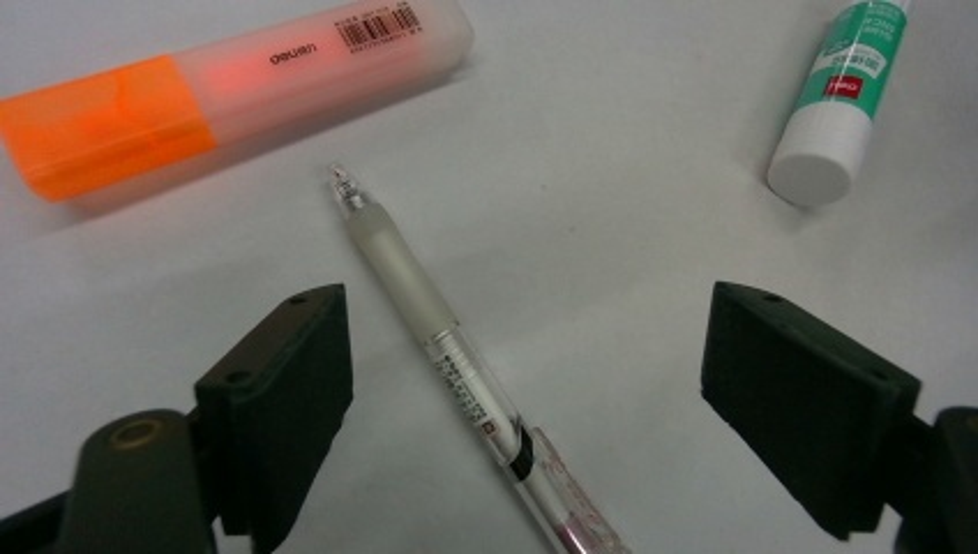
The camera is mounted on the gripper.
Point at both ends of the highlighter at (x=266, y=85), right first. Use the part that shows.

(x=471, y=28) and (x=7, y=155)

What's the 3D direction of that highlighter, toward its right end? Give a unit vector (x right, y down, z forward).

(0.85, -0.41, 0.35)

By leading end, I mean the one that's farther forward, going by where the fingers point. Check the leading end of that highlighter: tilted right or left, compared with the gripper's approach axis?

Right.

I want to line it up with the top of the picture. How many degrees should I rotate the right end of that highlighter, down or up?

Turn it 15 degrees down.

